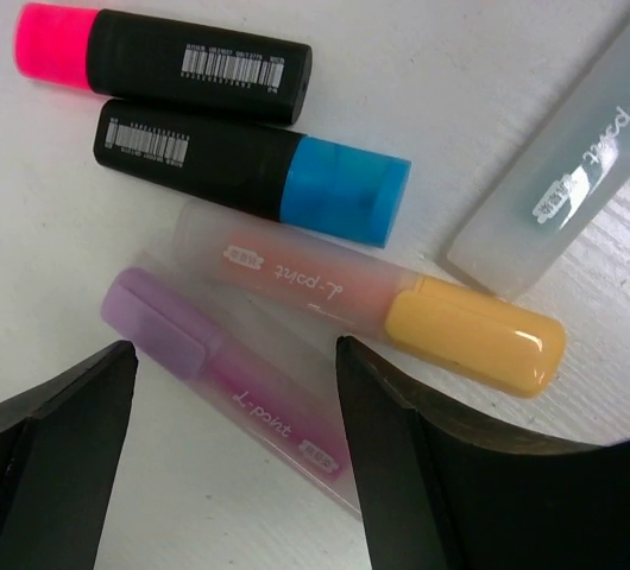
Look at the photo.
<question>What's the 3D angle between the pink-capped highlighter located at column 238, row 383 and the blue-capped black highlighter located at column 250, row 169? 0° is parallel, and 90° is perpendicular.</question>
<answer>20 deg</answer>
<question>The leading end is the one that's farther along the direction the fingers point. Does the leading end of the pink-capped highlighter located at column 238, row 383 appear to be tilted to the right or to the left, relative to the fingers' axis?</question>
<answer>left</answer>
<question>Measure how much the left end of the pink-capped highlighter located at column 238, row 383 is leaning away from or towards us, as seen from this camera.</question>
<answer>3 deg away</answer>
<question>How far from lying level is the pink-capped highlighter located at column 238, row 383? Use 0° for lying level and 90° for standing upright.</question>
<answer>4 deg</answer>
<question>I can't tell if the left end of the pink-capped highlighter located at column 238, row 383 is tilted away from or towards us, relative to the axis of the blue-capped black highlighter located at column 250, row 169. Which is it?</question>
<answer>towards</answer>
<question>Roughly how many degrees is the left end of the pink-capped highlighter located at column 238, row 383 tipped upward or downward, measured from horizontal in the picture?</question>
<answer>38 deg up</answer>
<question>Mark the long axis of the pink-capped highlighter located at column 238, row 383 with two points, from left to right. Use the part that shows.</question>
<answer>column 111, row 284 and column 373, row 487</answer>
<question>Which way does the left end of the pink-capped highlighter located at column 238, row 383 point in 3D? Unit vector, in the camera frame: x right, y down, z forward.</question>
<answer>[-0.81, -0.59, 0.04]</answer>
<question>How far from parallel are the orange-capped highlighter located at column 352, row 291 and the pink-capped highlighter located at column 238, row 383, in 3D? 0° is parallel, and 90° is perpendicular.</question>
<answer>18 deg</answer>
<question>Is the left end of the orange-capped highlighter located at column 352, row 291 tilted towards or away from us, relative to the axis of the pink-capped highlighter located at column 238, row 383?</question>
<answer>away</answer>
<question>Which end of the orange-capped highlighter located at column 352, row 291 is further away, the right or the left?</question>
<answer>left</answer>
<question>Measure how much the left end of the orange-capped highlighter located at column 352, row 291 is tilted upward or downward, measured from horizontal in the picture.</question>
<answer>21 deg up</answer>
